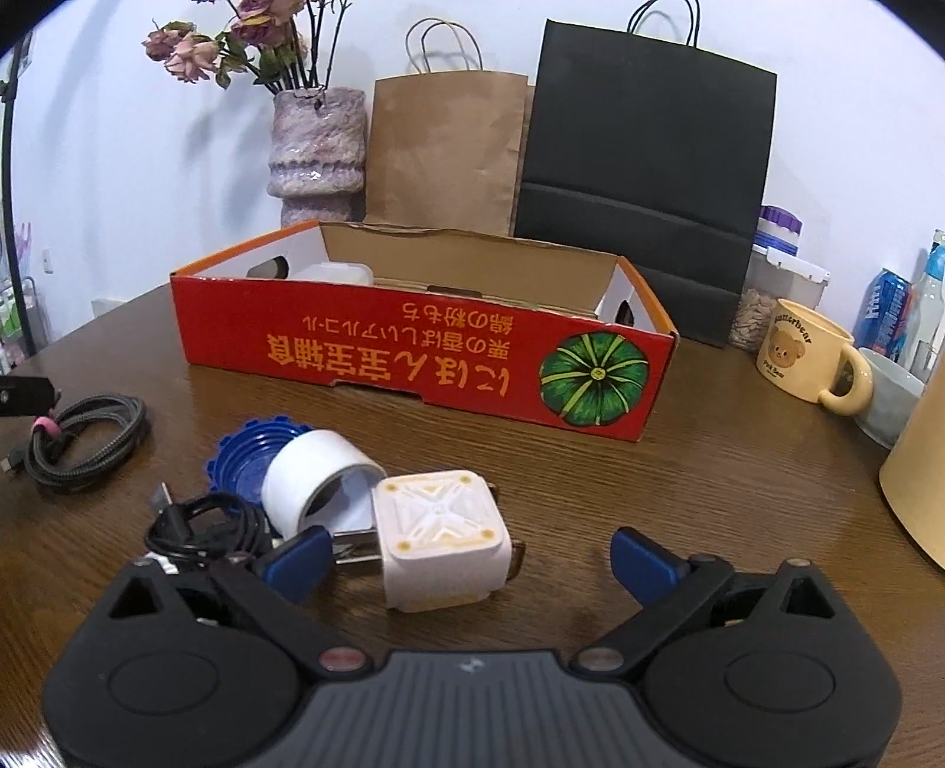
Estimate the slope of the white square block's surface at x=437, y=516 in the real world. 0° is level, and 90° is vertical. 5 degrees
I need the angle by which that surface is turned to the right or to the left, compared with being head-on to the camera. 2 degrees to the right
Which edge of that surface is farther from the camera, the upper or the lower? the upper edge
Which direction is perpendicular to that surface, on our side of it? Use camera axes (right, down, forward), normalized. x=0.08, y=-0.83, z=-0.55
